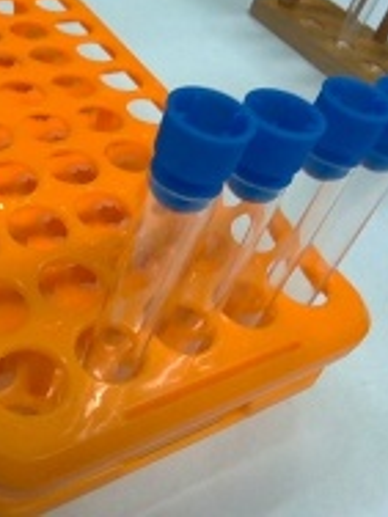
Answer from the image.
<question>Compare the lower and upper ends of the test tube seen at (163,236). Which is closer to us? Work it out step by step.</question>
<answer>Ends: lower (101,380); upper (224,94)
Axis, upper to lower (right, down, forward): (-0.31, 0.60, 0.74)
Result: upper</answer>
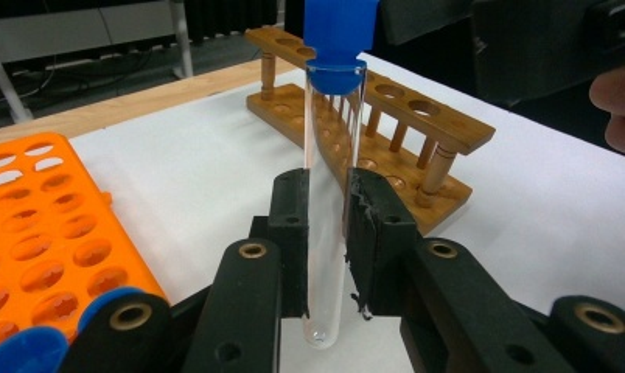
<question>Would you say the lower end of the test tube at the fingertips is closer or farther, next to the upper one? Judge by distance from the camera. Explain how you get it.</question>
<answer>Ends: lower (323,349); upper (334,60)
Axis, upper to lower (right, down, forward): (-0.01, 0.89, 0.46)
Result: farther</answer>
